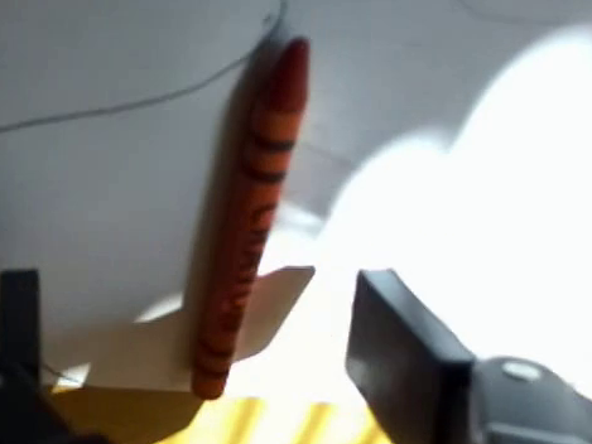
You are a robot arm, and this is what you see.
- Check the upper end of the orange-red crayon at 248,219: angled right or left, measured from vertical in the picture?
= right
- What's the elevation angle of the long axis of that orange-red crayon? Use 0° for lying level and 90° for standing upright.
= 0 deg
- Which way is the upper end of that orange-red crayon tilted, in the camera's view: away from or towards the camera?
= towards
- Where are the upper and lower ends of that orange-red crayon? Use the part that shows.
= 296,36 and 200,398
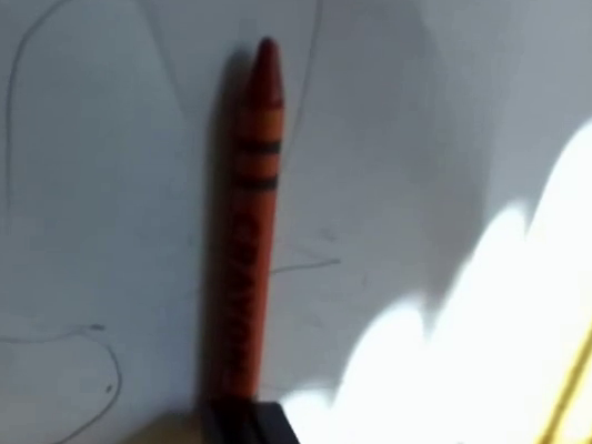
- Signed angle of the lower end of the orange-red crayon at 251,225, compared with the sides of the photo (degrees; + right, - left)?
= -5
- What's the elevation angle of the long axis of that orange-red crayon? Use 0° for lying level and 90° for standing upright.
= 1 deg
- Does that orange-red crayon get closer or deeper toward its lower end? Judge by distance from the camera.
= deeper
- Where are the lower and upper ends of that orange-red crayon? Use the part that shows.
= 235,398 and 269,38
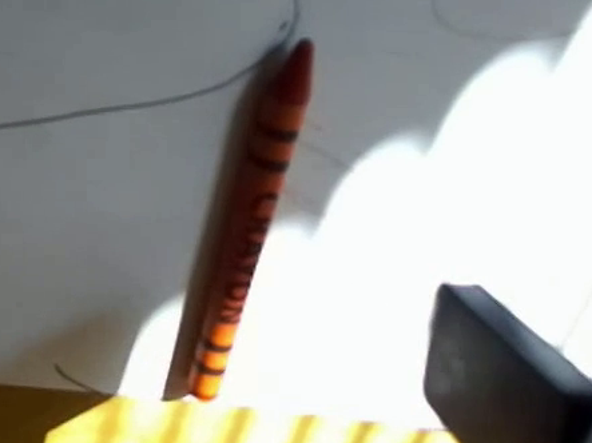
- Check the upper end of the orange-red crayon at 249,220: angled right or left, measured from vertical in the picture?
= right
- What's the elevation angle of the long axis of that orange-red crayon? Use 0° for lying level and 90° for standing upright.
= 0 deg
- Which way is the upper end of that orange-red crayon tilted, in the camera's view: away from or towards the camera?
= towards
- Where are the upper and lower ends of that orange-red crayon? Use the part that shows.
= 301,38 and 198,398
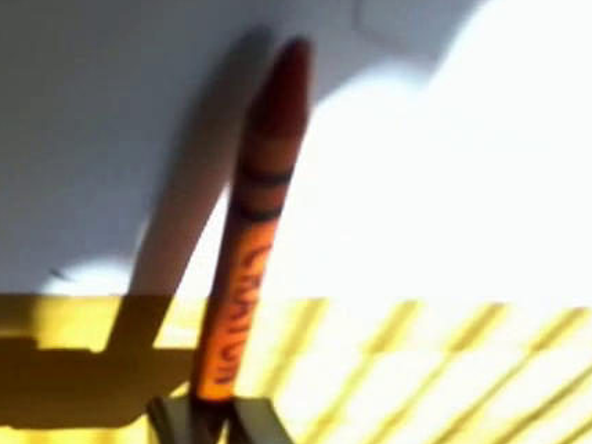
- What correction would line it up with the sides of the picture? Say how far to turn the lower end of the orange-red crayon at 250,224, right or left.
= turn it 14 deg right
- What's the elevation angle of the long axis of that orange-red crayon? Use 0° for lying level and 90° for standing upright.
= 11 deg
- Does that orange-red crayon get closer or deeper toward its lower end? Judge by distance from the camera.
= deeper
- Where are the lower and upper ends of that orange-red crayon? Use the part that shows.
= 206,400 and 297,38
